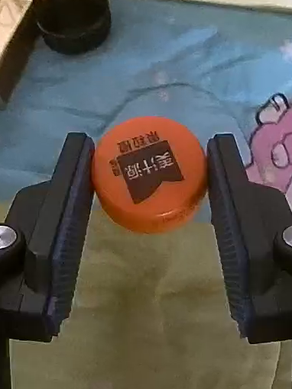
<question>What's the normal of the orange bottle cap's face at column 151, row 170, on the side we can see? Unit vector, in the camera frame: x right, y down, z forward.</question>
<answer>x=-0.08, y=-0.29, z=-0.95</answer>
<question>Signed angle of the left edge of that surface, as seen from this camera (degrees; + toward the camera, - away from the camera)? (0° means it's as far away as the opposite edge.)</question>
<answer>-4</answer>
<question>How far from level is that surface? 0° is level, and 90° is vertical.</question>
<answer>5°</answer>
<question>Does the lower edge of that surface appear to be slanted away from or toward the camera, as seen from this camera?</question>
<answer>toward the camera</answer>
